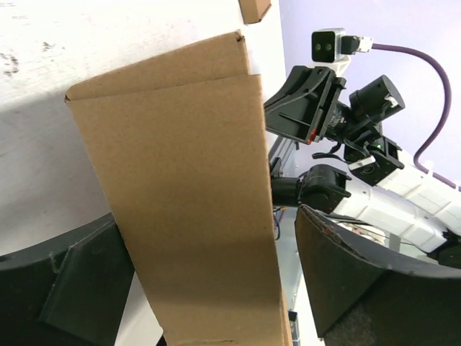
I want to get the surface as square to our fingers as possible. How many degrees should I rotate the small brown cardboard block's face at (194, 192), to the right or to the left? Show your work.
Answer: Normal (right, down, forward): (-0.11, 0.39, -0.91)
Fingers: (0.01, -0.77, 0.64)
Result: Turn it 6° right
